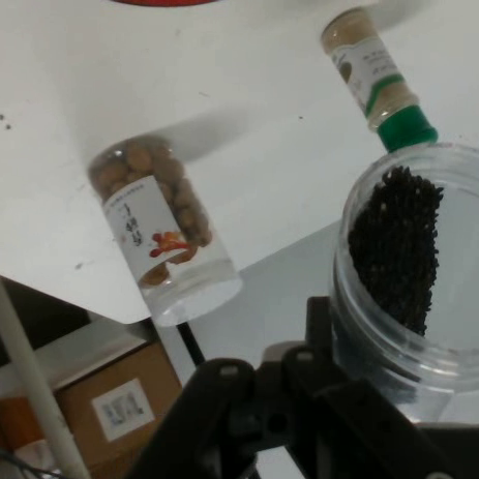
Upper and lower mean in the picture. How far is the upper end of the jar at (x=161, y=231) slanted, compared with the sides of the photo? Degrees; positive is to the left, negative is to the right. 24
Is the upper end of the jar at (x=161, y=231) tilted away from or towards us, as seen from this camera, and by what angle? away by 21 degrees
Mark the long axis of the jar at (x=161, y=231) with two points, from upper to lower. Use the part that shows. (x=121, y=142) and (x=198, y=316)
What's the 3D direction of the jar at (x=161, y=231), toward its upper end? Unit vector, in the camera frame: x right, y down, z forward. (-0.40, -0.87, 0.29)
